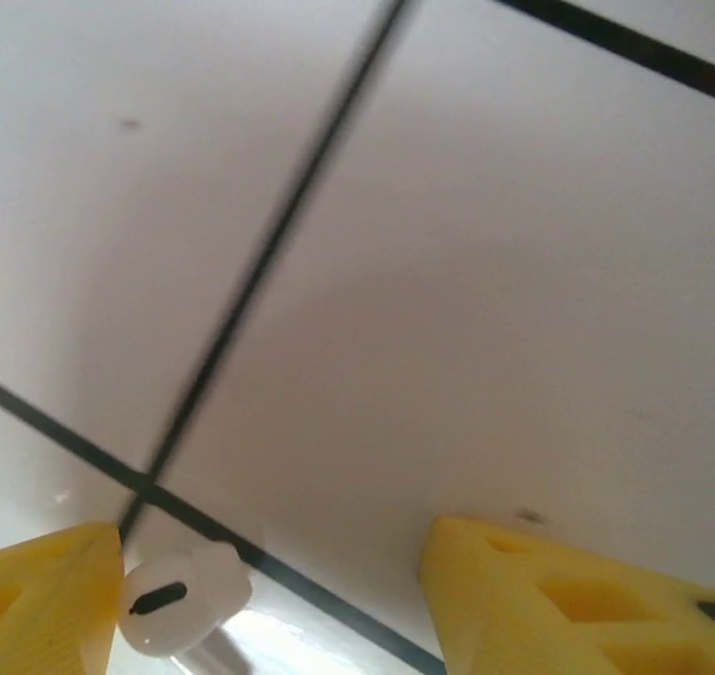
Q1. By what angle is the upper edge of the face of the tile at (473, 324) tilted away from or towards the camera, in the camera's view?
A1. Towards by 3 degrees.

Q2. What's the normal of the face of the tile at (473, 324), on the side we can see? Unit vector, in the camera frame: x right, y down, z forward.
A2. [-0.04, 0.07, -1.00]

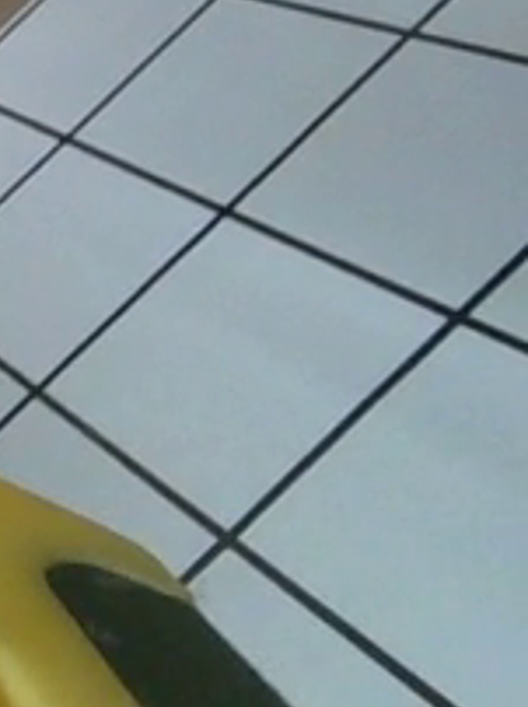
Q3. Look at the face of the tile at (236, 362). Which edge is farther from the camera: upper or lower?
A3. Upper.

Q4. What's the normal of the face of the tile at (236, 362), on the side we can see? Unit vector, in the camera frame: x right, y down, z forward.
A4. [-0.41, -0.61, -0.68]

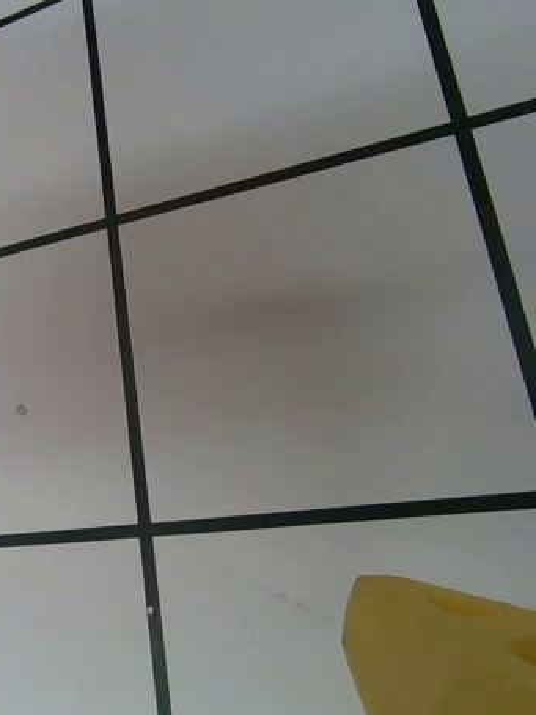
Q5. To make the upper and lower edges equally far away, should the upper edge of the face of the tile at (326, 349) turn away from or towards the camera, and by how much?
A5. Turn it towards the camera by 15 degrees.

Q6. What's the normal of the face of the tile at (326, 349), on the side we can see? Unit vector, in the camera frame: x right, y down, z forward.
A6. [-0.08, -0.25, -0.96]

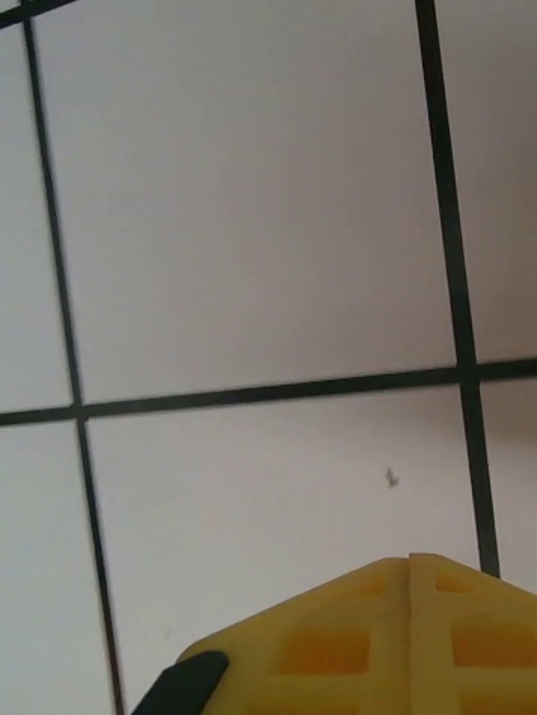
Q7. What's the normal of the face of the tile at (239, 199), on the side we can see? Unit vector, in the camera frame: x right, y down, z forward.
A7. [-0.50, 0.05, -0.86]

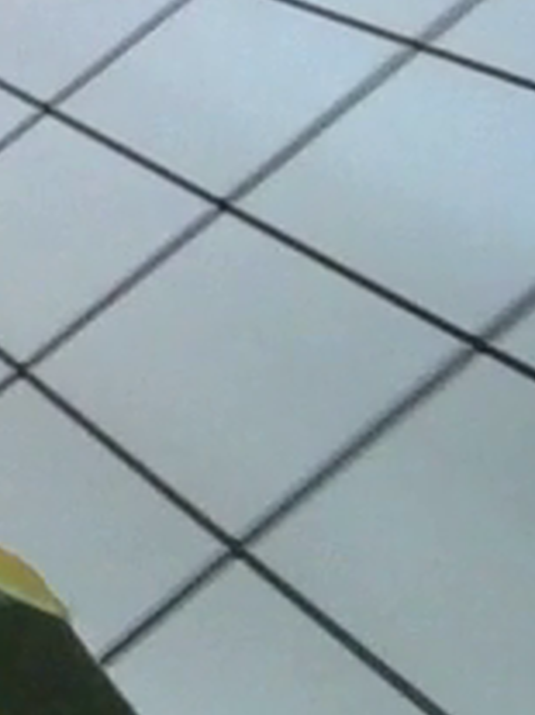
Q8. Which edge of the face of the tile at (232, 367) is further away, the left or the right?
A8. Left.

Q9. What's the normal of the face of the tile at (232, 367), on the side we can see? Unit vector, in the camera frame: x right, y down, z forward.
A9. [-0.23, -0.61, -0.76]

